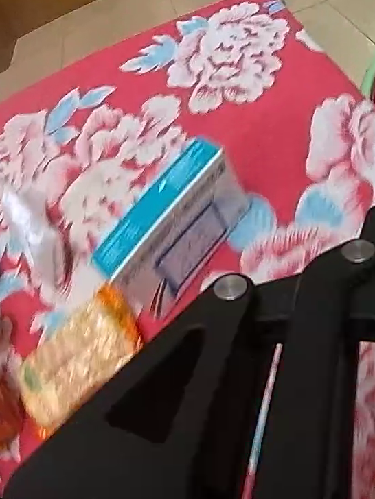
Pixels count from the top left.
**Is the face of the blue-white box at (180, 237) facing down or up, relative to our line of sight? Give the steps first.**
Normal (right, down, forward): x=0.63, y=0.48, z=-0.61
Result: Down.

